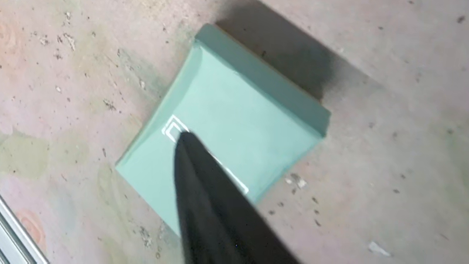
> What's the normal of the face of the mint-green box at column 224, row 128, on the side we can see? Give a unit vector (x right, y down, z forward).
[-0.27, 0.50, -0.82]
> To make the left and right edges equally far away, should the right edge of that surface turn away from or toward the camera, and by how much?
turn it away from the camera by 19°
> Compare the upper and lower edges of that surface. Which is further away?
the lower edge
